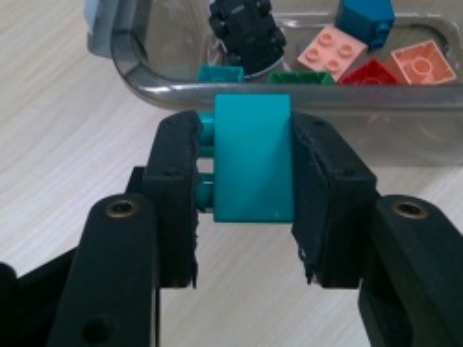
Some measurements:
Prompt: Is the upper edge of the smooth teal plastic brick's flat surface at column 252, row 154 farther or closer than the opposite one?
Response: Farther.

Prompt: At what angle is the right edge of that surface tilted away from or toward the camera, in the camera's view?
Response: Away by 5 deg.

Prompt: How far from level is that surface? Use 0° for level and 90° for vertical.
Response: 6 deg.

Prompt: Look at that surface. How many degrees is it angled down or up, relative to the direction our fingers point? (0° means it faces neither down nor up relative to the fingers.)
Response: Up by 40 deg.

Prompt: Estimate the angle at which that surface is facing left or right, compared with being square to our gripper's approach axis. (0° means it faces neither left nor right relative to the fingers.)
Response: Left by 1 deg.

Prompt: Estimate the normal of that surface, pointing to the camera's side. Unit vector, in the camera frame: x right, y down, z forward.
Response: x=0.04, y=-0.26, z=-0.97

